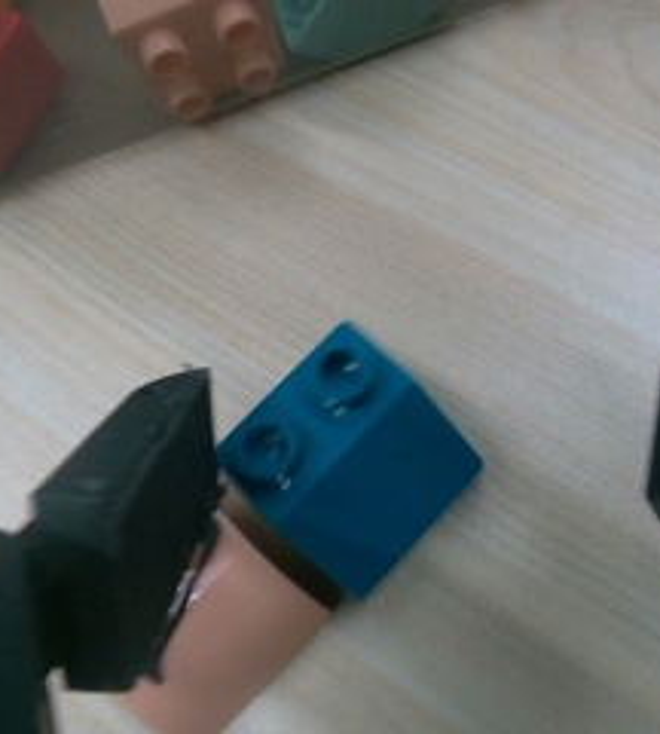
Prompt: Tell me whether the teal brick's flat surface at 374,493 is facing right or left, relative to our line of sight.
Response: Right.

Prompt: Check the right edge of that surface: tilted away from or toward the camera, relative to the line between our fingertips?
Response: Away from the camera.

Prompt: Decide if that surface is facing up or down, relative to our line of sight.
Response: Down.

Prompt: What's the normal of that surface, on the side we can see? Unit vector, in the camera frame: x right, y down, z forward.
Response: x=0.41, y=0.17, z=-0.90

